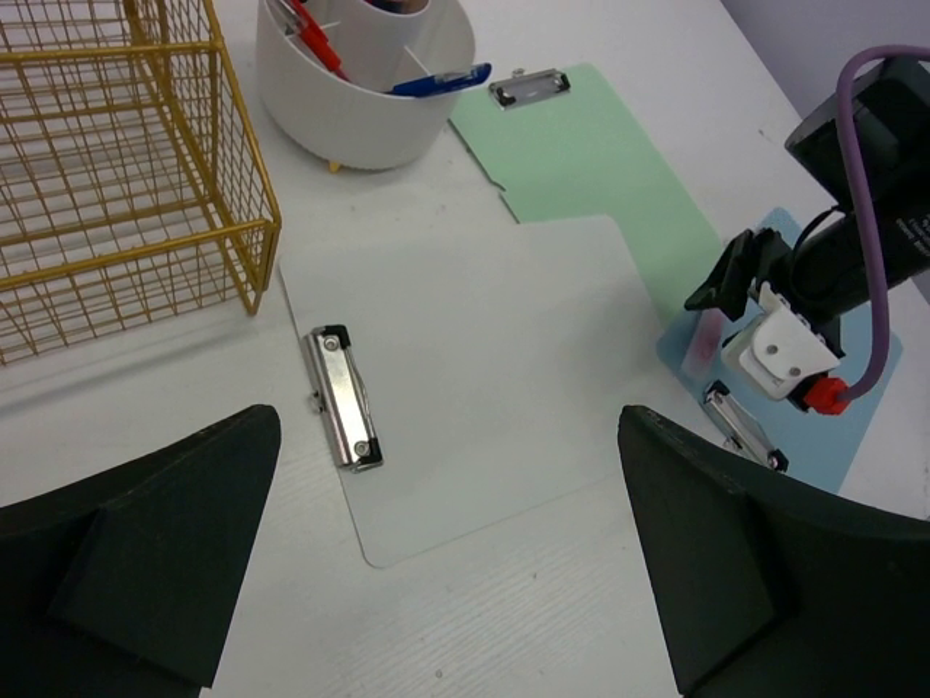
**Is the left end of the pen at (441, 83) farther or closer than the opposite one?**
Farther

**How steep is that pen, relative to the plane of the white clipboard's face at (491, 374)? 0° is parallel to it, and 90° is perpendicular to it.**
42°

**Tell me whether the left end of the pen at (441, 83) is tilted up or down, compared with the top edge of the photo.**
Down

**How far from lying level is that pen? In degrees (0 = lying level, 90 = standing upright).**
42°

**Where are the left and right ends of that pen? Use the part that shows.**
(390, 94) and (492, 73)

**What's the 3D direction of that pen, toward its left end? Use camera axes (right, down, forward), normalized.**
[-0.92, 0.00, 0.38]

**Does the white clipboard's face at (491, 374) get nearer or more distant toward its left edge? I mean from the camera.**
Nearer

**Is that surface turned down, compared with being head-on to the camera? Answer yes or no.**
No

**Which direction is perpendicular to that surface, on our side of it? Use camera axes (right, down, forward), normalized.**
[0.36, -0.37, -0.85]

